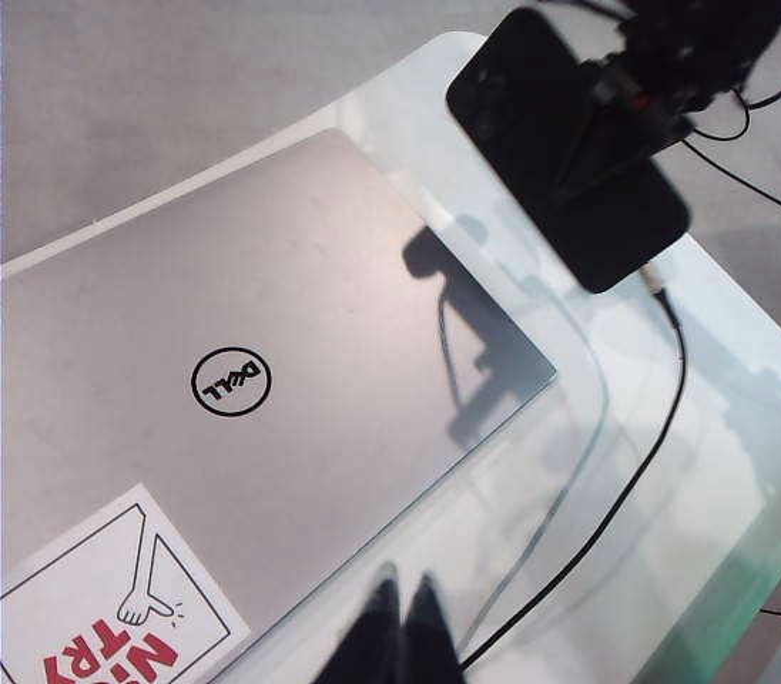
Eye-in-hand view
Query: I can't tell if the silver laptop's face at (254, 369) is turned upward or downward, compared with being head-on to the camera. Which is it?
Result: upward
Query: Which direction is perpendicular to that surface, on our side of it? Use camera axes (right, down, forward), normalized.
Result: x=0.19, y=-0.41, z=-0.89
